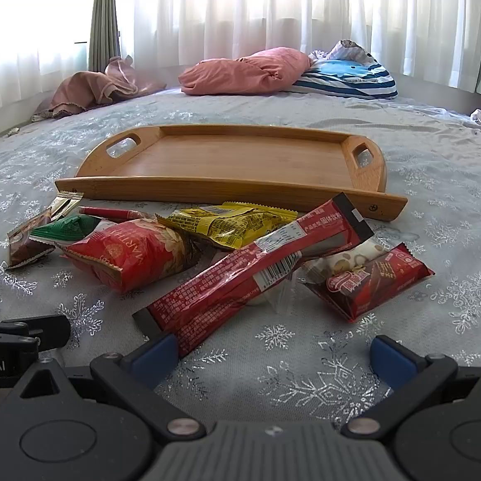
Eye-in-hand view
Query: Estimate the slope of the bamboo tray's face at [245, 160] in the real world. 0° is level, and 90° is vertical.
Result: 0 degrees
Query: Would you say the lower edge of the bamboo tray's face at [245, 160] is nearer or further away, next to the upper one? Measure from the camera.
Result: Nearer
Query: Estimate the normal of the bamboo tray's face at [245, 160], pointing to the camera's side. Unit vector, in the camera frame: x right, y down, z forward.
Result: x=-0.02, y=-0.84, z=-0.54
